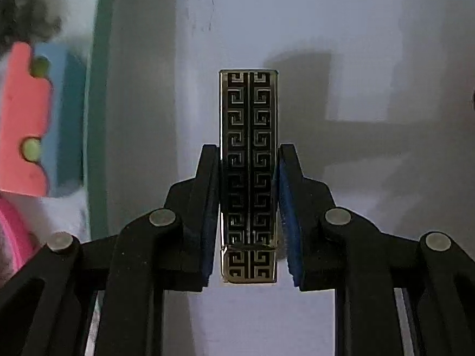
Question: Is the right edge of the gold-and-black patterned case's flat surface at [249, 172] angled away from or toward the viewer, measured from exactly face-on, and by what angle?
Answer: toward the viewer by 2 degrees

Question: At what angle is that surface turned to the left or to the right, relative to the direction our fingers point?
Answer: to the left by 4 degrees

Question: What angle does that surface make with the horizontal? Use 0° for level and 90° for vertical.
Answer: 14 degrees

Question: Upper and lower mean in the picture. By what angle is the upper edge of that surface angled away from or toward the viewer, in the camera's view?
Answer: toward the viewer by 11 degrees

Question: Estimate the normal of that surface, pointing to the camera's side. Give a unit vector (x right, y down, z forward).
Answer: (-0.06, 0.21, -0.98)

